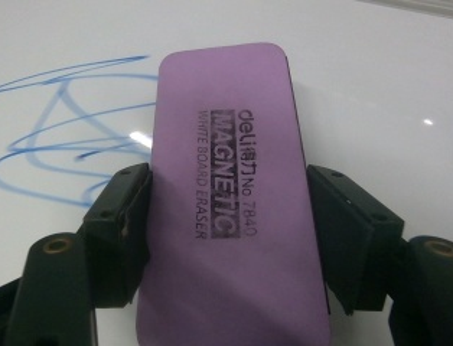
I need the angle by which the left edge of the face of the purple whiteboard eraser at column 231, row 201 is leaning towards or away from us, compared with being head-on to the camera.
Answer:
2° away from us.
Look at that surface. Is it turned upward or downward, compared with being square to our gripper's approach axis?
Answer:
Upward.
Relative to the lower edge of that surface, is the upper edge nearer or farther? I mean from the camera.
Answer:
Farther.
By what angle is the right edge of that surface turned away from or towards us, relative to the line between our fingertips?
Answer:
8° towards us.
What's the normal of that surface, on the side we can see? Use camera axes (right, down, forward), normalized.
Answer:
[-0.05, -0.39, -0.92]
